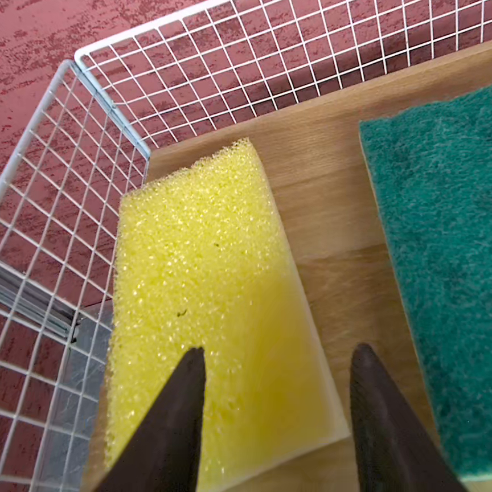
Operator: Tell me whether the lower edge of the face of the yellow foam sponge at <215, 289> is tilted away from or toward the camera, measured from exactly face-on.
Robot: toward the camera
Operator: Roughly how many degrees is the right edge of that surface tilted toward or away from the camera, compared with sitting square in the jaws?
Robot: toward the camera by 17 deg
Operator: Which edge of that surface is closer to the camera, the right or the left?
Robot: the right edge
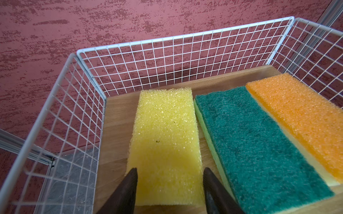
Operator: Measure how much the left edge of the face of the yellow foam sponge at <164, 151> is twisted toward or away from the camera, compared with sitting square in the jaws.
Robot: 0 deg
